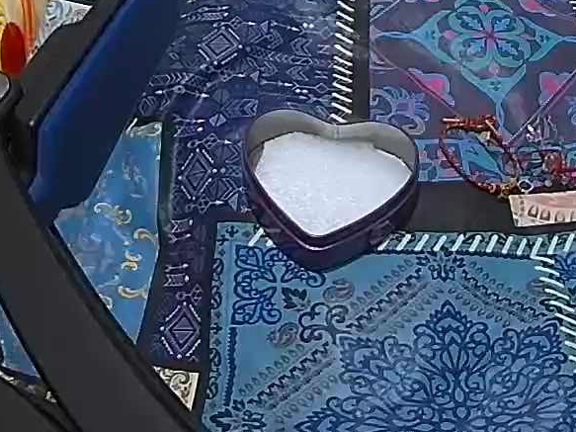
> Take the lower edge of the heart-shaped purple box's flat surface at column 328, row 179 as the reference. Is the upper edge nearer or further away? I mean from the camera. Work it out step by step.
Normal (right, down, forward): x=-0.07, y=-0.58, z=-0.81
Result: Further away
